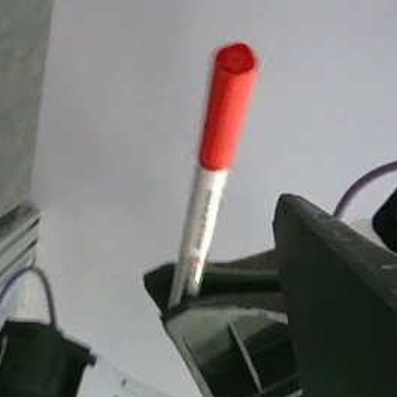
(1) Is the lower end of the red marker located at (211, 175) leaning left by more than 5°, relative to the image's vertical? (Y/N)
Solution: Y
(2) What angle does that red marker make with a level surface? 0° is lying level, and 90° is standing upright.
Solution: 4°
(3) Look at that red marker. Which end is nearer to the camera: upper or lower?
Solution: Upper
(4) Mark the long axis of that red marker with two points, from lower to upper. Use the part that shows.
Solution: (179, 308) and (242, 43)
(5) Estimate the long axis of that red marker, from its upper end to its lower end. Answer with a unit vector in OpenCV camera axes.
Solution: (-0.15, 0.65, 0.74)
